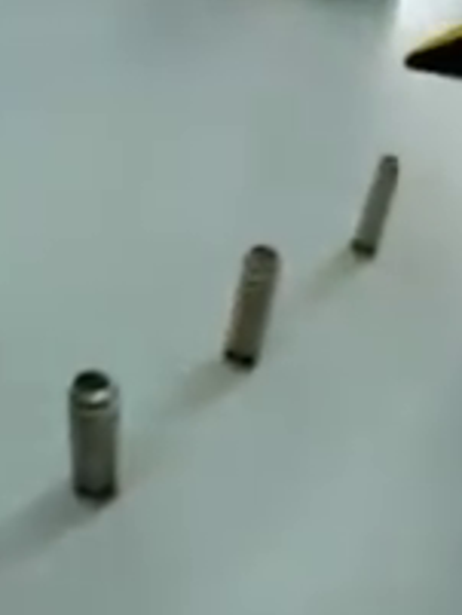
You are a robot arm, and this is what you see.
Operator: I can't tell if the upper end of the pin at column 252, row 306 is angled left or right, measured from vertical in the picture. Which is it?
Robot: Right
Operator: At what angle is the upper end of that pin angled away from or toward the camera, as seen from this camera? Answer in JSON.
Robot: {"direction": "toward", "degrees": 42}
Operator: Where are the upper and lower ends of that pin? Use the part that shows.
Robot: column 265, row 246 and column 239, row 366
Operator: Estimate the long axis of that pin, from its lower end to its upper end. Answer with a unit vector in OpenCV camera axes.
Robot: x=0.15, y=-0.73, z=-0.67
